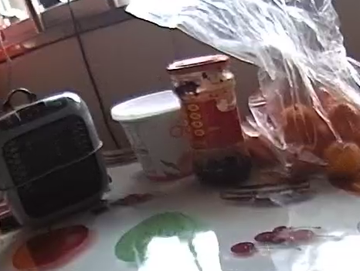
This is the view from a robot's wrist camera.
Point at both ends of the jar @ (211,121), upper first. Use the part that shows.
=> (198,57) and (223,185)
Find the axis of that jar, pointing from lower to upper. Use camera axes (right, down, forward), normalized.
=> [-0.18, -0.95, -0.27]
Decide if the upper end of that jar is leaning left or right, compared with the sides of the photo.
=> Left
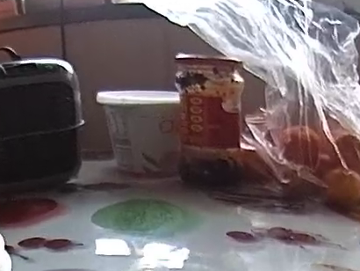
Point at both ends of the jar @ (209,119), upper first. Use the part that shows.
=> (206,55) and (210,184)
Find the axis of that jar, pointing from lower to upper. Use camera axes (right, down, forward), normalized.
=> [-0.01, -0.99, -0.15]
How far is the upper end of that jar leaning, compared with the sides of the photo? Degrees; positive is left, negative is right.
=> 2
